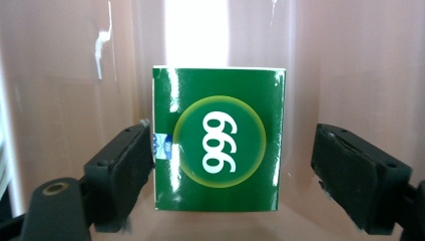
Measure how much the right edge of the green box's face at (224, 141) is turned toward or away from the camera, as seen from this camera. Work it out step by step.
Normal (right, down, forward): [0.01, 0.13, -0.99]
Result: 3° away
